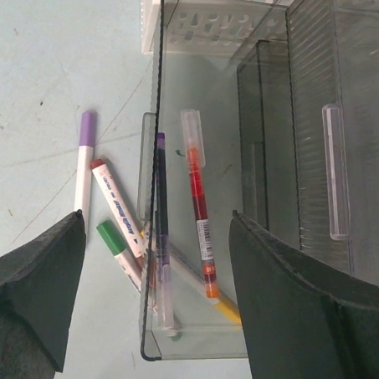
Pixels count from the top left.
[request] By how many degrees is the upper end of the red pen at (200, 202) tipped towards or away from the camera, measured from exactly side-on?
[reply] 1° away
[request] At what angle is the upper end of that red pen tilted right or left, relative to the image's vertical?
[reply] 7° left
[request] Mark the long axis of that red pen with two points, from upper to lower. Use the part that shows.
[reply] (188, 109) and (211, 298)
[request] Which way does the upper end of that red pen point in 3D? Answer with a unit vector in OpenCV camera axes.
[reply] x=-0.12, y=-0.99, z=0.05
